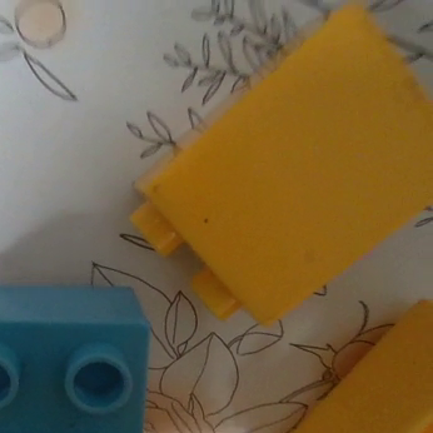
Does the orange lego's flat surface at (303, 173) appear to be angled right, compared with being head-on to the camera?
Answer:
Yes
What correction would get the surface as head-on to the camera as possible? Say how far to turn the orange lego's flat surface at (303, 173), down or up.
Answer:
Turn it 3 deg up
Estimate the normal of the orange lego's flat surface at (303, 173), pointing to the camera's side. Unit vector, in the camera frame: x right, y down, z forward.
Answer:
x=0.26, y=0.11, z=-0.96
